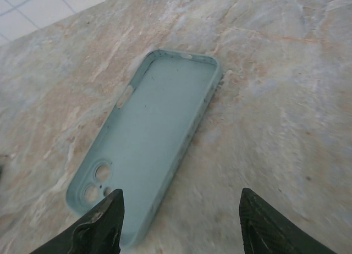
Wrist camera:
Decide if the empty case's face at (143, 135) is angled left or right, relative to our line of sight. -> Left
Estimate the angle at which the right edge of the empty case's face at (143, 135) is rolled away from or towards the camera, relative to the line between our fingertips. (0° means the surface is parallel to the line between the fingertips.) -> 21° towards
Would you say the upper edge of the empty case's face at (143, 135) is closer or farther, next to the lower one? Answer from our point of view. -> Farther
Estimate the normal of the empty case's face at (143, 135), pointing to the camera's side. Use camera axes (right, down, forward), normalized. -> (-0.39, -0.38, -0.84)
